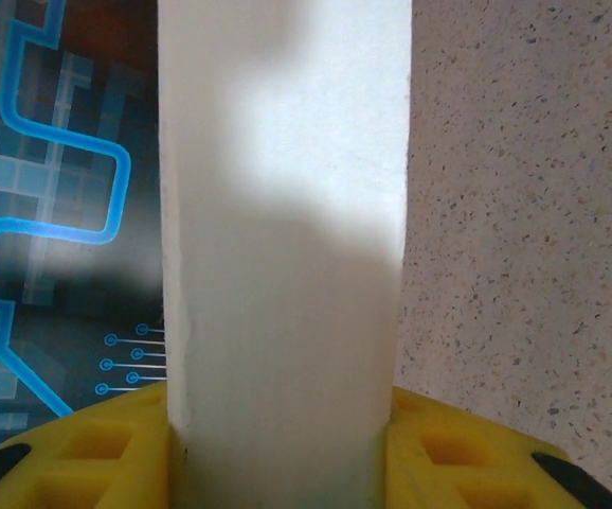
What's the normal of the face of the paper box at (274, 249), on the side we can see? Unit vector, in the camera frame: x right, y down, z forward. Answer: x=0.13, y=0.09, z=-0.99
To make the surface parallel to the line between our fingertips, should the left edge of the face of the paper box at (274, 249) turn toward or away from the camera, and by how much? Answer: Turn it away from the camera by 4 degrees.
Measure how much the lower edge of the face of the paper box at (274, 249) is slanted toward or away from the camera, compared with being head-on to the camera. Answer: Away by 4 degrees.
